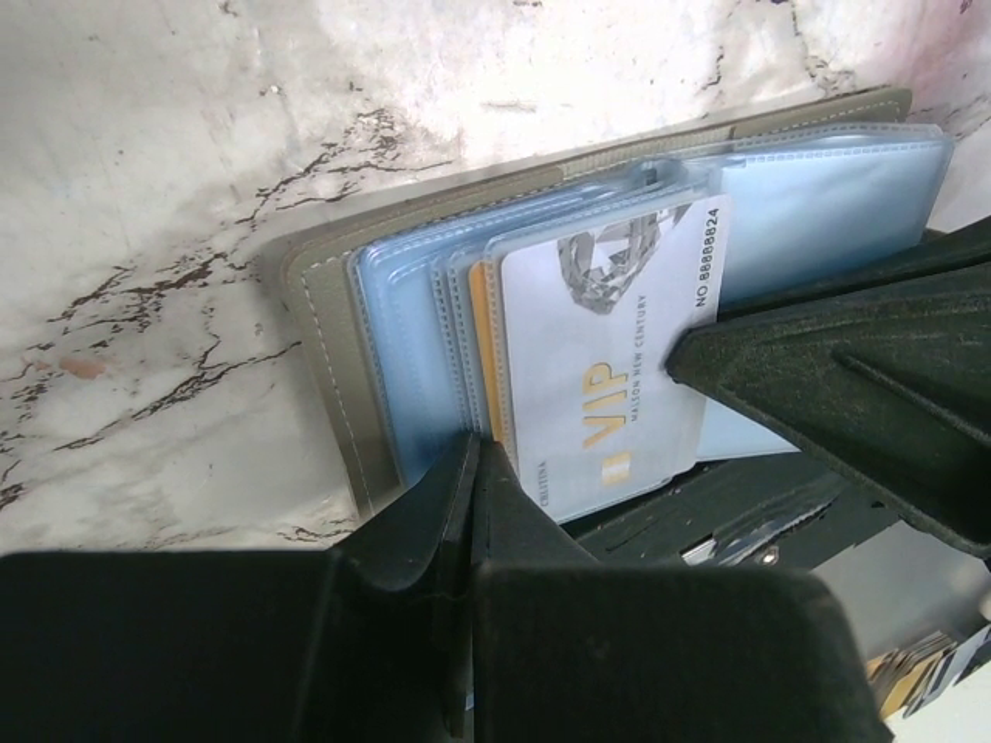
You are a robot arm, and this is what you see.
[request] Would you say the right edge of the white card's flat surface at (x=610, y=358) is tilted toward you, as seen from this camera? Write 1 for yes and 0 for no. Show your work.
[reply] Normal (right, down, forward): x=0.36, y=0.55, z=-0.75
Result: 0
